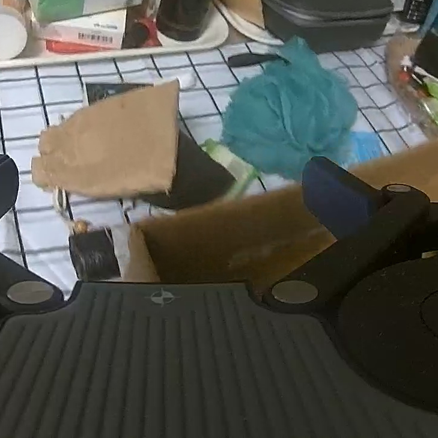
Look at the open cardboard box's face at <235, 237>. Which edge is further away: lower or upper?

Lower

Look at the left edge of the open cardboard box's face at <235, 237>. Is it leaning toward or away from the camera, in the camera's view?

Toward

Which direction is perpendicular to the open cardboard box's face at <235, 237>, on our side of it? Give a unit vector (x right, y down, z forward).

(0.42, 0.74, -0.53)

